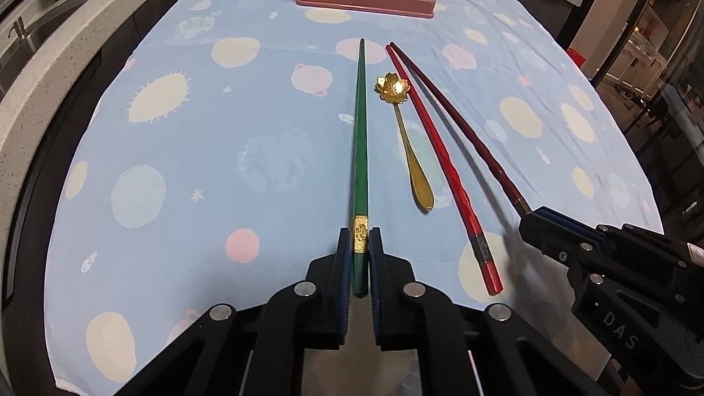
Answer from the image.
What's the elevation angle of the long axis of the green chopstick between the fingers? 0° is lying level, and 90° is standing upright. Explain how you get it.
Ends: upper (360, 38); lower (360, 297)
Axis, lower to upper (right, down, forward): [0.02, -0.82, 0.57]
Up: [0.12, -0.45, -0.89]
Result: 8°
